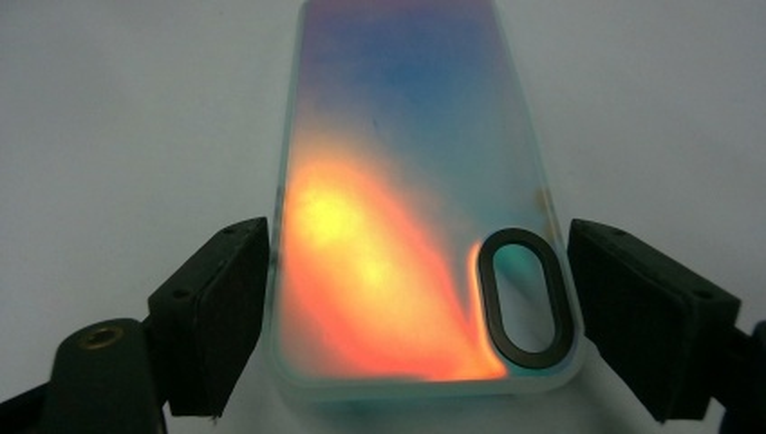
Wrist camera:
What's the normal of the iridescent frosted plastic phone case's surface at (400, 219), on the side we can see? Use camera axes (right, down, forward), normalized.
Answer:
[-0.05, -0.42, -0.91]
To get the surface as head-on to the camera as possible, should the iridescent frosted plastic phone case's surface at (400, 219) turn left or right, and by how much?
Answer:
0°
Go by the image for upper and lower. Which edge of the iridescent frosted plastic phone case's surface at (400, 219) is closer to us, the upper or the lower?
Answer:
Lower
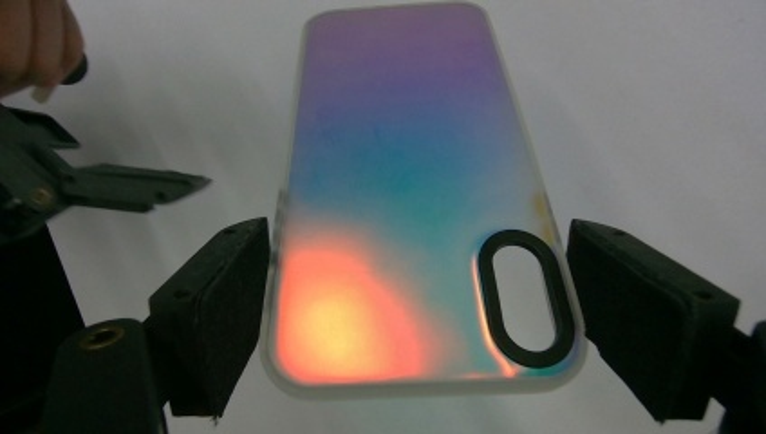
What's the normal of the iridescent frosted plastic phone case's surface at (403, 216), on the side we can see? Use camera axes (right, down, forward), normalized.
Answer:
[-0.01, -0.52, -0.86]
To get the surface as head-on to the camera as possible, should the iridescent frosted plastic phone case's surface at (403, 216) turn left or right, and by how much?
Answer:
Turn it left by 3°
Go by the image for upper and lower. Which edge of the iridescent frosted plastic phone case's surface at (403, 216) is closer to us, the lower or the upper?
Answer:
Lower
